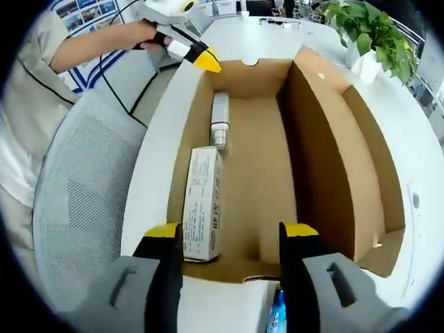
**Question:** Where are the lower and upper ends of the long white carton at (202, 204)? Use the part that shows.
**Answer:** (202, 261) and (204, 146)

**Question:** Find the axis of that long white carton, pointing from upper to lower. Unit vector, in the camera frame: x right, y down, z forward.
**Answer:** (0.00, 0.92, -0.40)

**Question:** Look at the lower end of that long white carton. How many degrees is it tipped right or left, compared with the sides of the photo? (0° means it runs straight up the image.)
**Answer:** Left by 1°

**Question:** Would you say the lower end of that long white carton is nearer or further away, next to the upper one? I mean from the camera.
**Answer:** Nearer

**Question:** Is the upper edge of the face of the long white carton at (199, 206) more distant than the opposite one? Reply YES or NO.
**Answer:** YES

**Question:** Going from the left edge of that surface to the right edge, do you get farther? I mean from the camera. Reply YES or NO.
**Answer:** NO

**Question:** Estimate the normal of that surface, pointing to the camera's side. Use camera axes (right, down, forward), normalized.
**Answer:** (-0.13, -0.44, -0.89)

